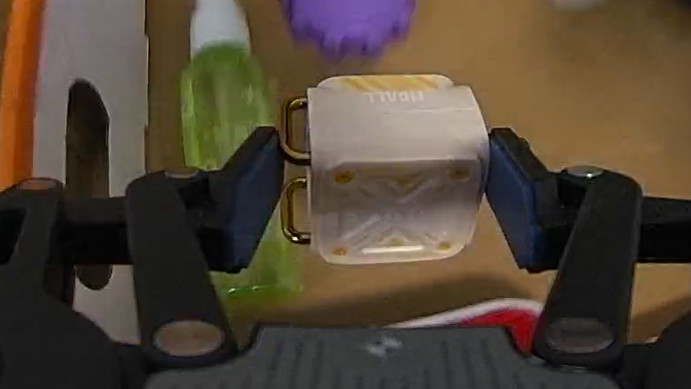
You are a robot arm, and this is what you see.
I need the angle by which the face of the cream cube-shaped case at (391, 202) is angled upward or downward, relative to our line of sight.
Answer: 43° down
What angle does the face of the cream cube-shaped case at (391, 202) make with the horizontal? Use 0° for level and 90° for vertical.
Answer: 60°
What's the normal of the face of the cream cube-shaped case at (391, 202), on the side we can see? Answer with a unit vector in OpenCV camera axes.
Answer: [0.01, 0.67, -0.74]
